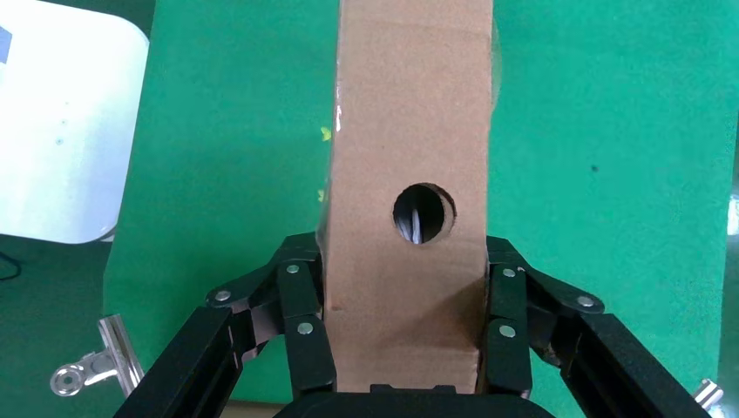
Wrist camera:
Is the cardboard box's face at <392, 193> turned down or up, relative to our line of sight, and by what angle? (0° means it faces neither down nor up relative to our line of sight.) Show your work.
Normal (right, down, forward): [0.06, -0.02, -1.00]
Result: 4 degrees up.
